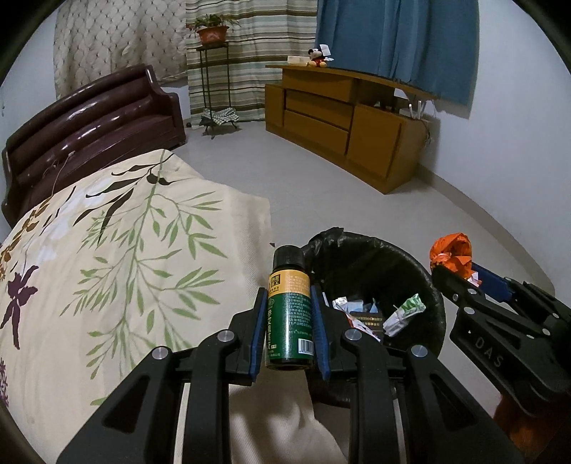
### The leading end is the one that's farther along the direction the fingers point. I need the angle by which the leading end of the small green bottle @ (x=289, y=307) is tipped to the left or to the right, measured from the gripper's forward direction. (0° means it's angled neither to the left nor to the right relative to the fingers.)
0°

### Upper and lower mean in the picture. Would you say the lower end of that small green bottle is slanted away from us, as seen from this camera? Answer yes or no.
no

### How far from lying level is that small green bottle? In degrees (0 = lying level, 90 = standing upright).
1°

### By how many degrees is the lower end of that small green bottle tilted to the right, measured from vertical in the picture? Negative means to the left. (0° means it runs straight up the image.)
1

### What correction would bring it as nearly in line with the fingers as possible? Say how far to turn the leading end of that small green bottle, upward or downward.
turn it 32° down

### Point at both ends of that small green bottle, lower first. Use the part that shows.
(x=289, y=369) and (x=288, y=245)

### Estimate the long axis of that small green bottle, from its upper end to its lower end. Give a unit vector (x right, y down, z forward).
x=0.00, y=0.71, z=-0.71

